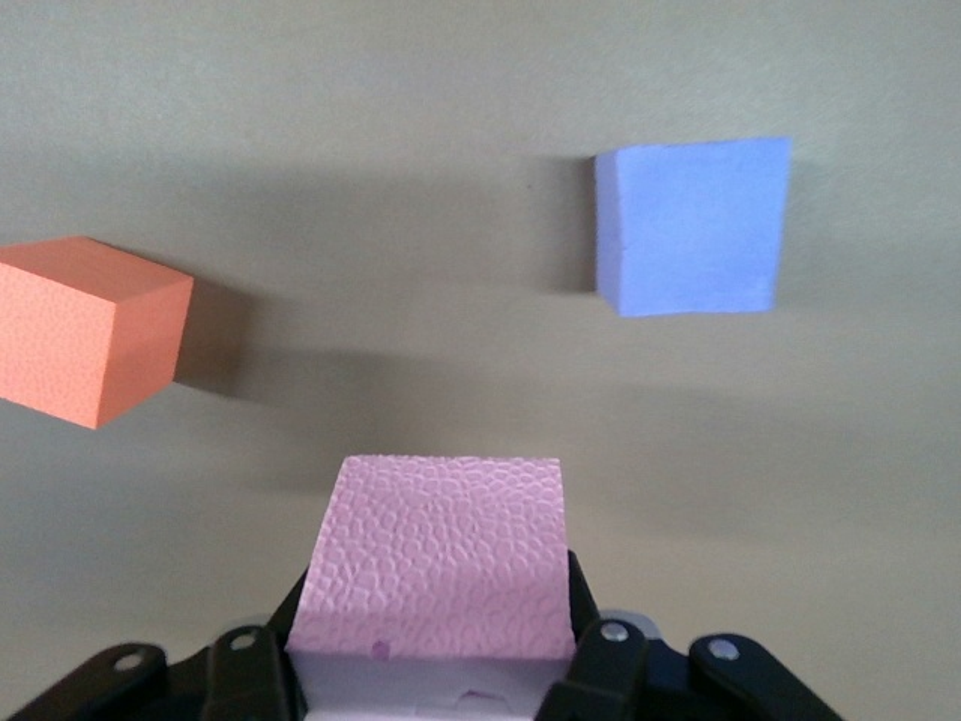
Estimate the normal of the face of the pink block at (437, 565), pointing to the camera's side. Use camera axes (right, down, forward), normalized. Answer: [-0.02, -0.87, -0.50]
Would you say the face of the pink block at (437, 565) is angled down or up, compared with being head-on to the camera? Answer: Up.
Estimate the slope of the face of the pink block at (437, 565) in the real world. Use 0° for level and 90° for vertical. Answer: 78°.
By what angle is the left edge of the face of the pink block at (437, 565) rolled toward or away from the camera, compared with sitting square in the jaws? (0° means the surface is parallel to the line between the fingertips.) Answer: 0°.
